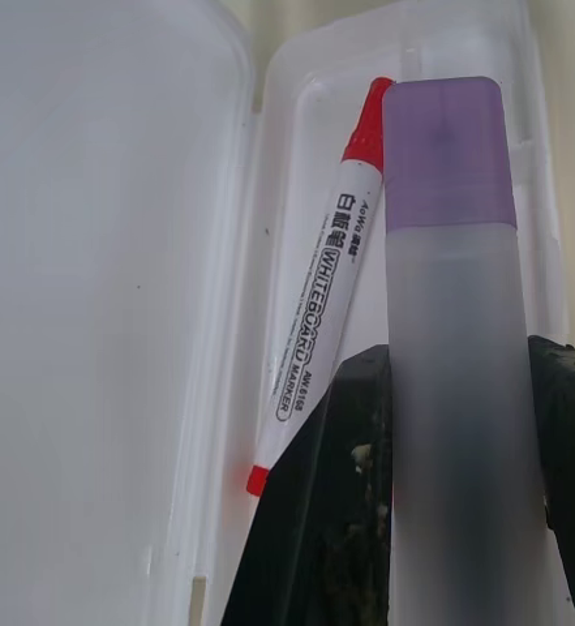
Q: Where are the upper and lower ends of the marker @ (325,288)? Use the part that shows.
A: (386,78) and (266,498)
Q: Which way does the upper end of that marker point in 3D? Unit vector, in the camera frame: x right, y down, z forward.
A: x=0.28, y=-0.95, z=0.17
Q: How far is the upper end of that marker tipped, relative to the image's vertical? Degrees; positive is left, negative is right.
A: -16
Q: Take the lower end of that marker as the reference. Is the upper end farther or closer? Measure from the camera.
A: Farther
